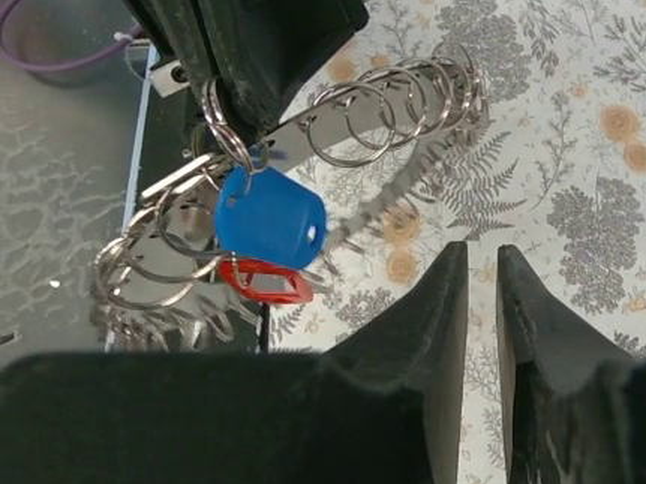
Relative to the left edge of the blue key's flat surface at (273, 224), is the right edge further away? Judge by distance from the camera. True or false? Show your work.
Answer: Normal (right, down, forward): (0.50, 0.23, -0.84)
Result: True
